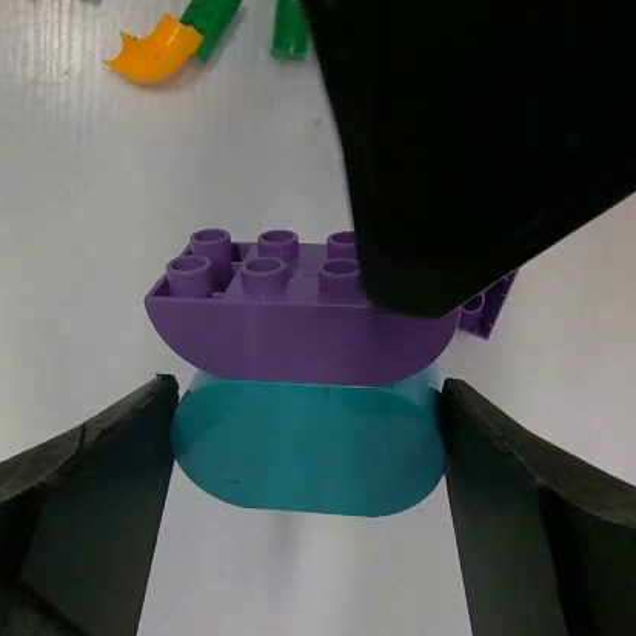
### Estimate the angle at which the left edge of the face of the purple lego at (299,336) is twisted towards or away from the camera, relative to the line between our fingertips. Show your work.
Normal (right, down, forward): (-0.13, 0.46, -0.88)
Line between the fingertips: (1.00, 0.00, -0.03)
Result: away from the camera by 6 deg

